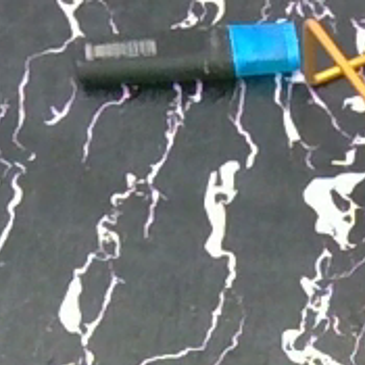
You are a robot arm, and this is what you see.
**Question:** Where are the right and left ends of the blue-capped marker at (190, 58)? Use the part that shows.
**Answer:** (300, 50) and (74, 66)

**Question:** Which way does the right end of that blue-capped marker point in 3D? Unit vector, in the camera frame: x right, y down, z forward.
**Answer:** [0.98, -0.13, -0.15]

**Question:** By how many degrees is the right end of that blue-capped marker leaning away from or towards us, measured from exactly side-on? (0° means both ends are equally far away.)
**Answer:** 7° towards us

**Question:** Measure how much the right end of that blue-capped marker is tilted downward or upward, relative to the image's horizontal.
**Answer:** 4° upward

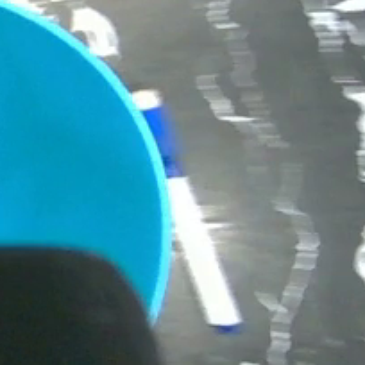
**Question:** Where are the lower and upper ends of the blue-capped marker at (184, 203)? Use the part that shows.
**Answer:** (225, 332) and (146, 86)

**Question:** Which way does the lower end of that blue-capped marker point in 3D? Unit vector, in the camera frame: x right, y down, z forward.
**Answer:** [0.23, 0.94, 0.26]

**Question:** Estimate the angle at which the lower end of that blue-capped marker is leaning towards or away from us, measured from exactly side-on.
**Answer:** 16° away from us

